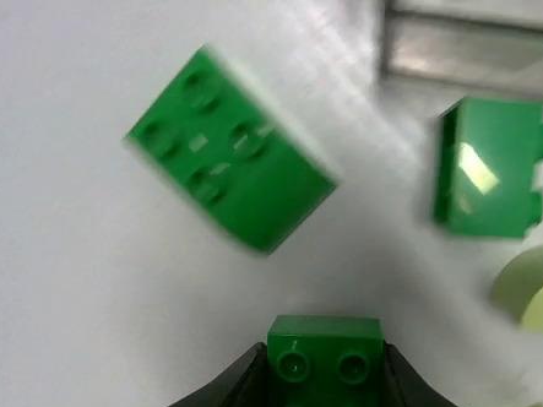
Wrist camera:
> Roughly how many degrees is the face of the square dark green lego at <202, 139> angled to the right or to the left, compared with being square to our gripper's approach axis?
left by 3°
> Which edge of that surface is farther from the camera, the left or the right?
left
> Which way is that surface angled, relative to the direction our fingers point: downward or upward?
up
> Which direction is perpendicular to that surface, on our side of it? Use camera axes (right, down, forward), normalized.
x=-0.20, y=0.09, z=-0.98
